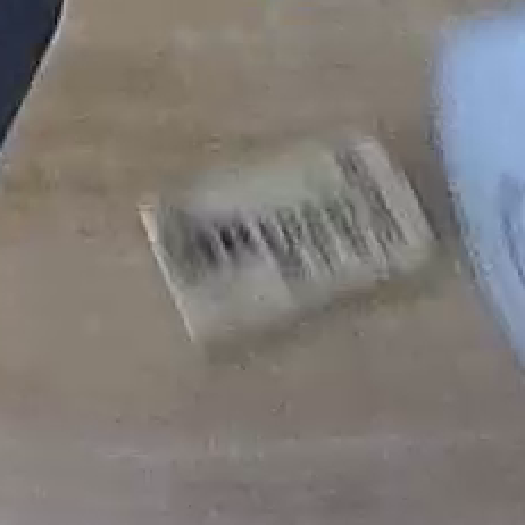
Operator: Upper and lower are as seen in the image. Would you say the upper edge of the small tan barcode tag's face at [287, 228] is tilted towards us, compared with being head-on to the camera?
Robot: No.
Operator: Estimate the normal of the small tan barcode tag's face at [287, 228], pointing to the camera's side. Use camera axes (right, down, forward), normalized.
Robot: x=-0.04, y=-0.37, z=-0.93
